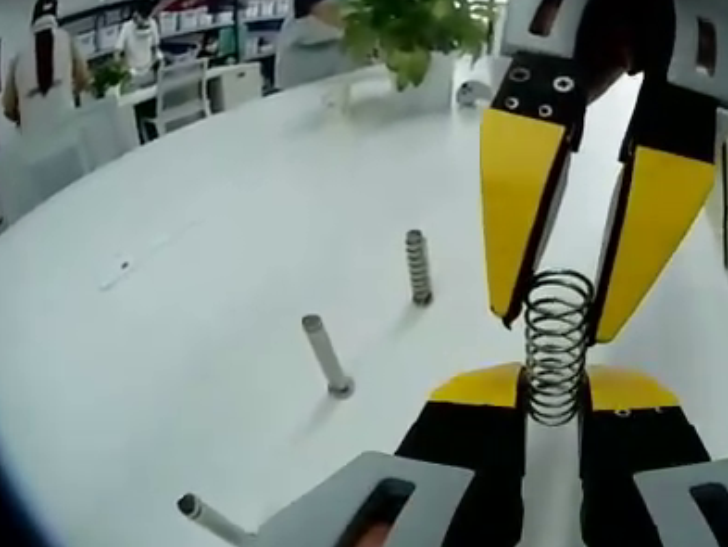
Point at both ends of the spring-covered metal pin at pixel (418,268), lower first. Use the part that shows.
(424,305) and (414,230)

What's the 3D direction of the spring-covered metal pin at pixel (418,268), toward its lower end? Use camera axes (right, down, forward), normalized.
x=0.17, y=0.82, z=0.55

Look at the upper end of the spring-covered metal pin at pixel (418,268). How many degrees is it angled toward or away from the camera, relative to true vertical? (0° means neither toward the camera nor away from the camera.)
2° away from the camera.

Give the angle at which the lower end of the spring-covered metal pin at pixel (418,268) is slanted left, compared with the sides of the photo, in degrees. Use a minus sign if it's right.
-8

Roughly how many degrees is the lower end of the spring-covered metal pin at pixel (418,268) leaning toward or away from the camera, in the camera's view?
34° away from the camera.

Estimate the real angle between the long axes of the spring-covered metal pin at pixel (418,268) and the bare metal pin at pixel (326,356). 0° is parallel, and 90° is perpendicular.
2°.

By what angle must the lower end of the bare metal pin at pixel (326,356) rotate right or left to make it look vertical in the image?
Turn it 24° left.

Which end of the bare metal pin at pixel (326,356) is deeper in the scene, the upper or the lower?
The lower end.

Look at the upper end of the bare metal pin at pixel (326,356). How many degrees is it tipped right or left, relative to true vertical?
1° right.

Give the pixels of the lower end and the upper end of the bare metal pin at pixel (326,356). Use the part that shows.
(346,398) and (308,314)

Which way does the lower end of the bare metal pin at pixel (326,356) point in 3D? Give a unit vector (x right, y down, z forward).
x=0.18, y=0.80, z=0.58

